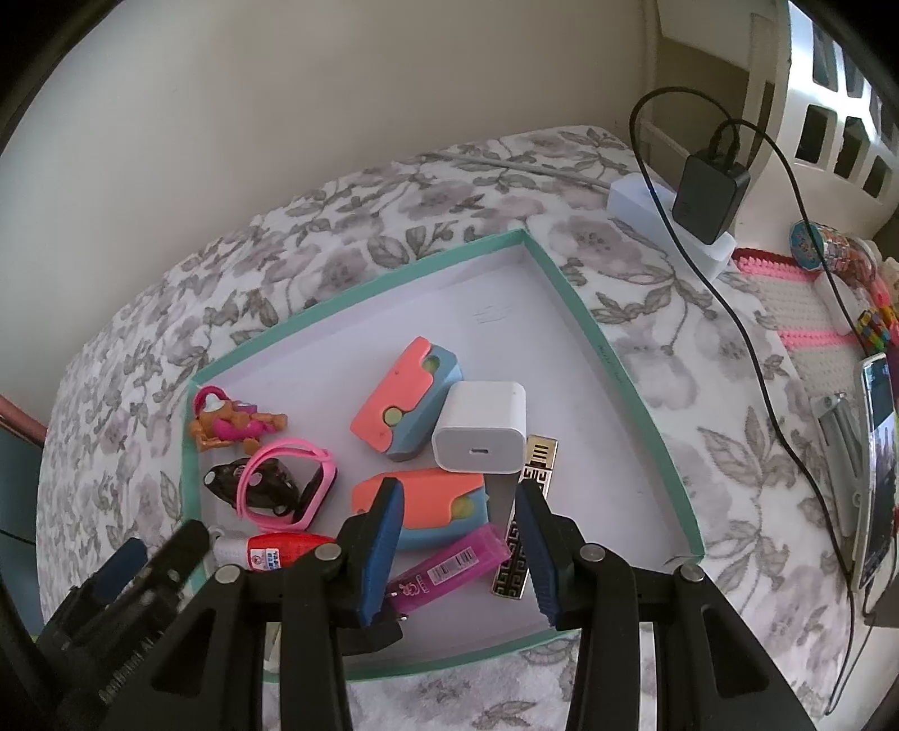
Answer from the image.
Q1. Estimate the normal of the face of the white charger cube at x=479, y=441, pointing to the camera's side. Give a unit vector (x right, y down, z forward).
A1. (-0.19, 0.41, -0.89)

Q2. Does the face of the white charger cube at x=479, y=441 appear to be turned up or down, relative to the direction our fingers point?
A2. down

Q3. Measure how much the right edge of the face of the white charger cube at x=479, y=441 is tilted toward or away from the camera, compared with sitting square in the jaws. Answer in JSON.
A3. {"direction": "toward", "degrees": 10}

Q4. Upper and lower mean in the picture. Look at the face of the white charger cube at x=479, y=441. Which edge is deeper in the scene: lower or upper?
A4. the lower edge

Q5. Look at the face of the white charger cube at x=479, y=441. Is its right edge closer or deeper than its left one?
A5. closer

